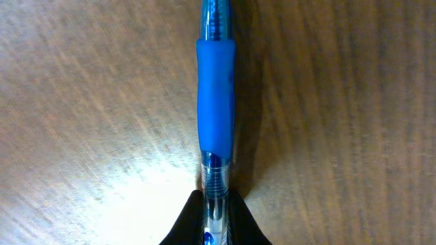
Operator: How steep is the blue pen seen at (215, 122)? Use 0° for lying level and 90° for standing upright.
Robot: 7 degrees
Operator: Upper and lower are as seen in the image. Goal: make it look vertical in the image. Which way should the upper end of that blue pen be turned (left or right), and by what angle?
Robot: 0 degrees
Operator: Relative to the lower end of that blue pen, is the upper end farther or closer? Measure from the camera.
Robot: closer
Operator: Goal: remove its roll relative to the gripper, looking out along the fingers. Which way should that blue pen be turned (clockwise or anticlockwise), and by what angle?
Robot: 0 degrees
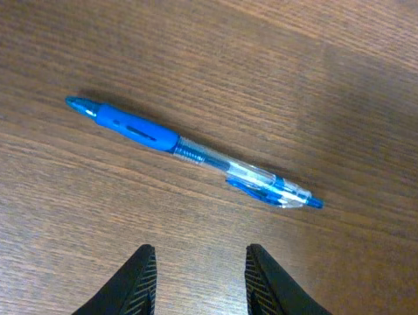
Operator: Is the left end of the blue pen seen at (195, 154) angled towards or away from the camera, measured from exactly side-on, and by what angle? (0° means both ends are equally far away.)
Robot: towards by 12 degrees
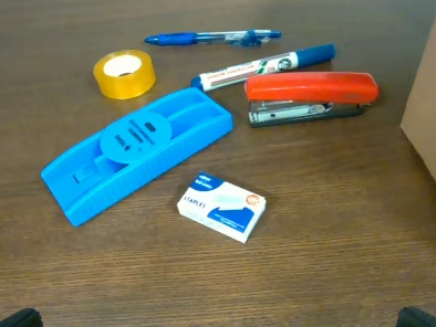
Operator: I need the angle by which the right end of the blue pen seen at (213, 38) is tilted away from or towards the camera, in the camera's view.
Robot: towards by 7 degrees
